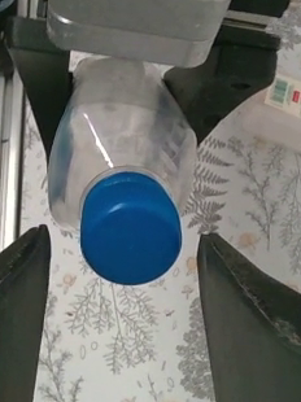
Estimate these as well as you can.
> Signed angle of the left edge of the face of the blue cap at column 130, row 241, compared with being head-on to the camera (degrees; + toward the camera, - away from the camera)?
6
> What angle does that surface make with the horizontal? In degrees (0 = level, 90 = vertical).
37°.
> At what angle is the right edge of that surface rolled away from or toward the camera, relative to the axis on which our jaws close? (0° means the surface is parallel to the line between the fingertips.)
Away by 5°.
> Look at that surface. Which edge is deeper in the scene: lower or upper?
Lower.
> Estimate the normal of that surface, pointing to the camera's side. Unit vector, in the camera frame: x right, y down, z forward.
x=0.13, y=0.35, z=-0.93
